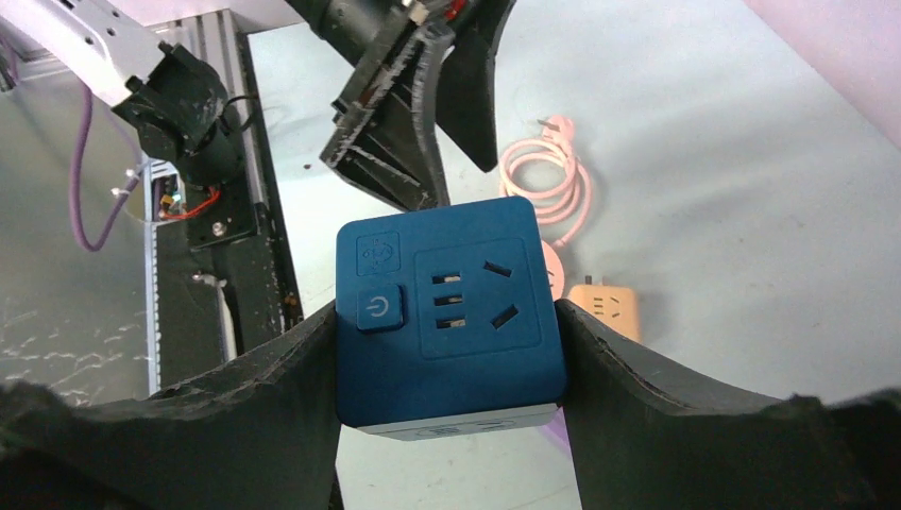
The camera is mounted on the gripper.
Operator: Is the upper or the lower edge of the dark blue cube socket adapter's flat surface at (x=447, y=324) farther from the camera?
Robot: The upper edge
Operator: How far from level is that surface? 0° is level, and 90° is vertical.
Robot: 8 degrees
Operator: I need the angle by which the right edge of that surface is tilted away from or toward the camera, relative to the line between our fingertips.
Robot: 7 degrees toward the camera
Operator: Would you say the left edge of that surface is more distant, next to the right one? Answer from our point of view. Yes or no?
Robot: Yes
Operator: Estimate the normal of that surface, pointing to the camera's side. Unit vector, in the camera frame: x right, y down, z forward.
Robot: (-0.14, -0.38, -0.92)
